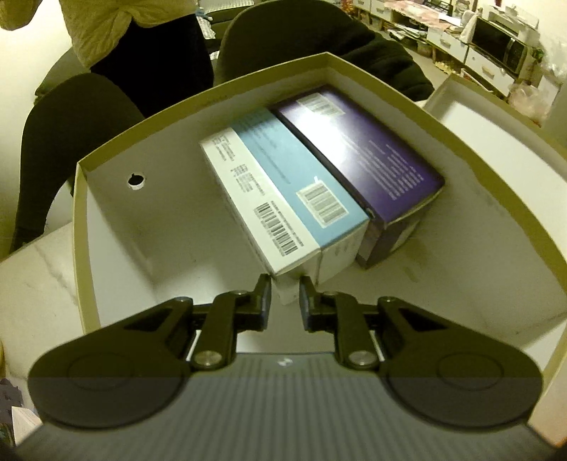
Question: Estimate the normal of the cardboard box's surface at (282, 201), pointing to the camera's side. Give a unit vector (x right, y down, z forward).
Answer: x=-0.03, y=-0.50, z=-0.87

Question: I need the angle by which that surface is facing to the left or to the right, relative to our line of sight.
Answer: left by 2 degrees

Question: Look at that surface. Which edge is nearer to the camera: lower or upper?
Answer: lower

